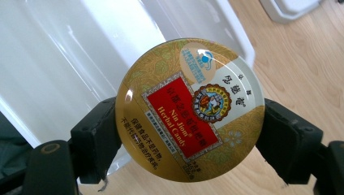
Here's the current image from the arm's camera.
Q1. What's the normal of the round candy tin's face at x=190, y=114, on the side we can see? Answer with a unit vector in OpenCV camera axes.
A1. (0.00, 0.19, -0.98)

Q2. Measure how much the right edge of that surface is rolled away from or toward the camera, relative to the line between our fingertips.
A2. Toward by 1°.

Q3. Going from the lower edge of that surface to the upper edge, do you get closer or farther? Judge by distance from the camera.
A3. Closer.

